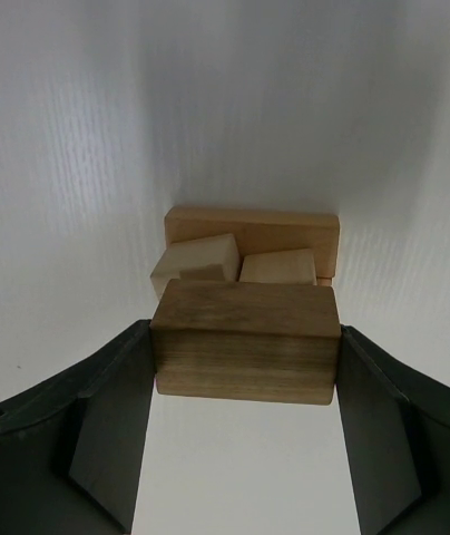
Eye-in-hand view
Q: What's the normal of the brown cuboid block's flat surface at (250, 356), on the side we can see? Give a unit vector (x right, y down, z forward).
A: (-0.12, 0.44, -0.89)
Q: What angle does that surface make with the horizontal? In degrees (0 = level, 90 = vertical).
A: 2 degrees
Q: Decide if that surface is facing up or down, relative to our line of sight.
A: down
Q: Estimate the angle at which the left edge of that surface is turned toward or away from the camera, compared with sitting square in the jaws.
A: away from the camera by 4 degrees
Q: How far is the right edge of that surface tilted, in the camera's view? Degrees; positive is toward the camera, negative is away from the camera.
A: 5
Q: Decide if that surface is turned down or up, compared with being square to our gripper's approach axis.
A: up
